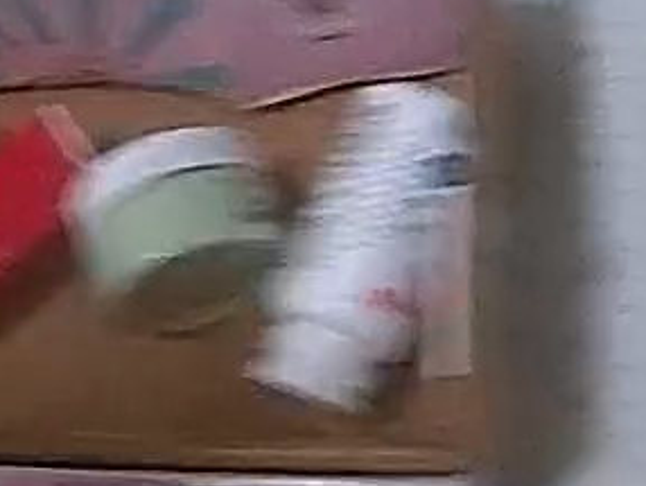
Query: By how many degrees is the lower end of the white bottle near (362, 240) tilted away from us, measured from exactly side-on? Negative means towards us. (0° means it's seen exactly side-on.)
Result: -8
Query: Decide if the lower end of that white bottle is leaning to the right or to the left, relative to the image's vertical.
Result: To the left.
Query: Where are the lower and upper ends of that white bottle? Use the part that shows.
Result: (306, 401) and (419, 79)
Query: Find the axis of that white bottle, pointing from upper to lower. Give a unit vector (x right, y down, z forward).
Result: x=-0.34, y=0.93, z=-0.13
